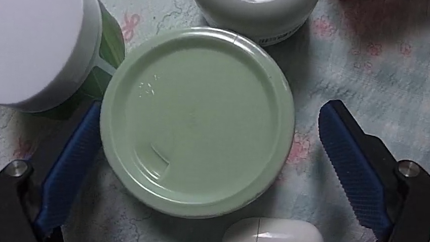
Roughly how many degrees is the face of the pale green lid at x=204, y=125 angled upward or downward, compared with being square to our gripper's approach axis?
39° up
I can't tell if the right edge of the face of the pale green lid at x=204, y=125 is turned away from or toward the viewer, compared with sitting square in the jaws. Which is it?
Toward
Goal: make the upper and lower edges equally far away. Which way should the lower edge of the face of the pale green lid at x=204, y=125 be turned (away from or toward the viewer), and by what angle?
Turn it 6° away from the viewer
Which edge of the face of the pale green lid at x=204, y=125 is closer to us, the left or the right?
Right
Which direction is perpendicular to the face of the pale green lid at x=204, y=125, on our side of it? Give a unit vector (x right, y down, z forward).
(-0.13, -0.11, -0.99)
